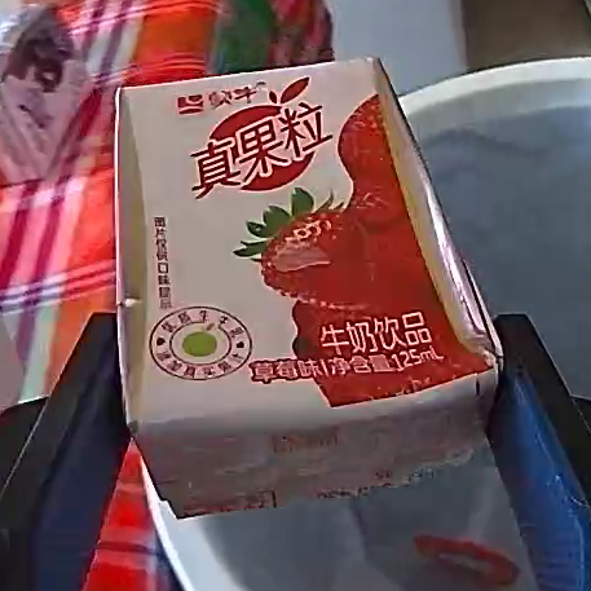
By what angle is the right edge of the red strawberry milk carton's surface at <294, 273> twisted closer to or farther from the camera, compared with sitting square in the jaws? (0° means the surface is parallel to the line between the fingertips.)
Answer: 2 degrees closer.
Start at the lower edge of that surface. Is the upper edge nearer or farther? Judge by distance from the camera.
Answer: Farther.
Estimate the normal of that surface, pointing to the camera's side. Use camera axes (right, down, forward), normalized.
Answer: x=-0.04, y=-0.54, z=-0.84
